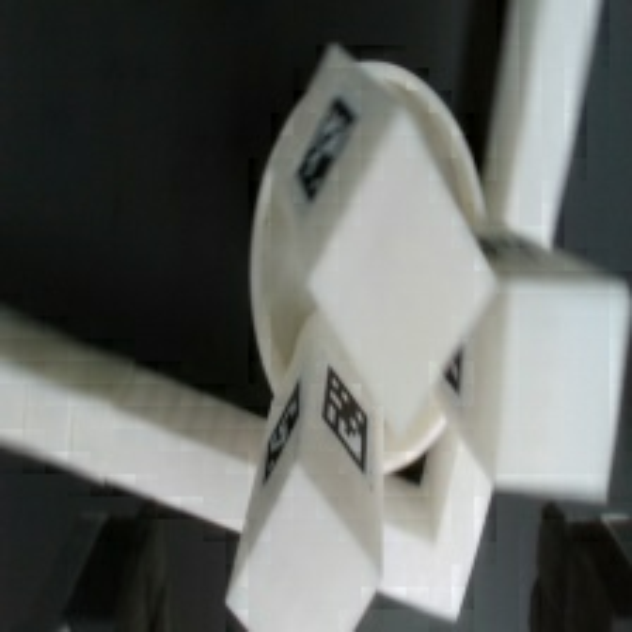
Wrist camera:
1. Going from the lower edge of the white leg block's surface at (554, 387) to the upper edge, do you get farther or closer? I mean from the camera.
Closer.
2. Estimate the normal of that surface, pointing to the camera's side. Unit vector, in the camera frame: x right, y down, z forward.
[-0.02, 0.26, -0.97]
